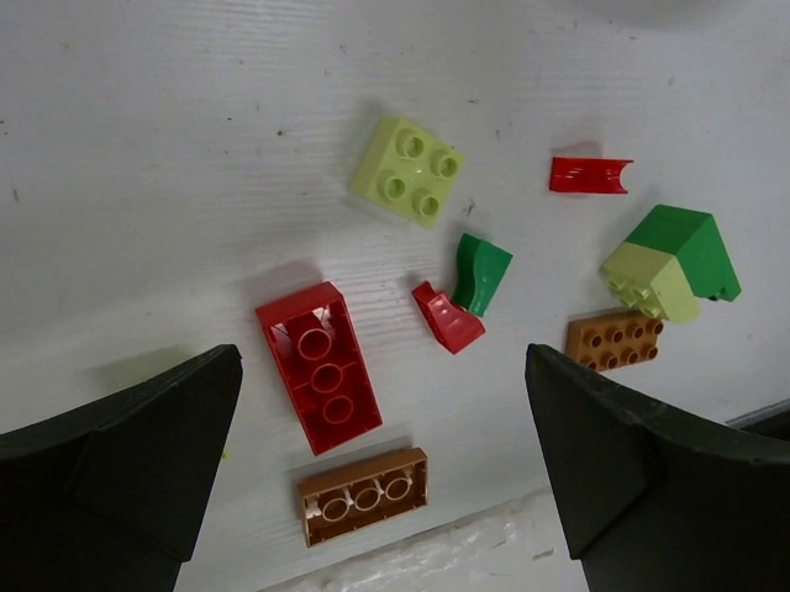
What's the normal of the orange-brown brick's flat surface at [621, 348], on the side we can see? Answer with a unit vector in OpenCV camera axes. [0.37, 0.28, -0.89]
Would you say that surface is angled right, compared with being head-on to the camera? Yes.
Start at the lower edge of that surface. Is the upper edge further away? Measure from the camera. No.
